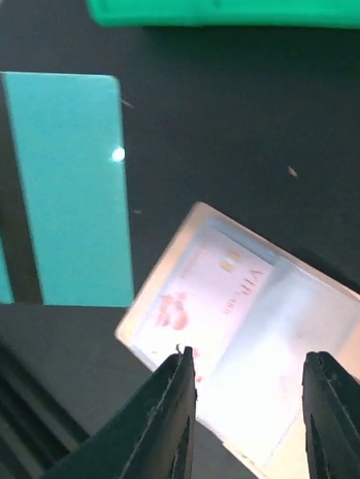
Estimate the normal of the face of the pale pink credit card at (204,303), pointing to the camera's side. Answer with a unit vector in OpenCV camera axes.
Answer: [-0.54, -0.26, -0.80]
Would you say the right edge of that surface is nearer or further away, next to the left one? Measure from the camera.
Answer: nearer
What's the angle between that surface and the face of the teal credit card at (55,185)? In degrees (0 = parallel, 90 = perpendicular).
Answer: 48 deg
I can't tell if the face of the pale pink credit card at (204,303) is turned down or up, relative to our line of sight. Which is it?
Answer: up
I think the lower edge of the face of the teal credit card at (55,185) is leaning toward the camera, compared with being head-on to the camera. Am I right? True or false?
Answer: false
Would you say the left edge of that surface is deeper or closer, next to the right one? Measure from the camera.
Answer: deeper
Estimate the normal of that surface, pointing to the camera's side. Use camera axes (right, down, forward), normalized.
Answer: [-0.11, 0.42, -0.90]
